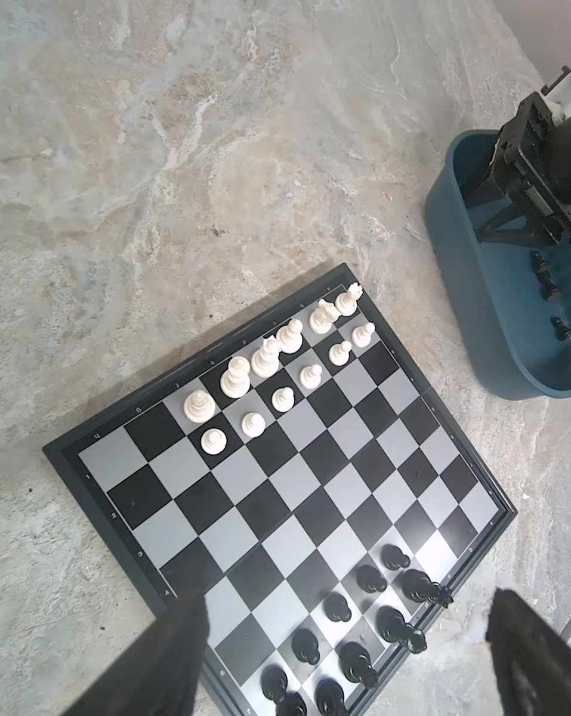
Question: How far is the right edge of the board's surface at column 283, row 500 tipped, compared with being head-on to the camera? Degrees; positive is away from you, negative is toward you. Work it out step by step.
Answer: Normal (right, down, forward): [0.19, -0.31, -0.93]
Result: 11

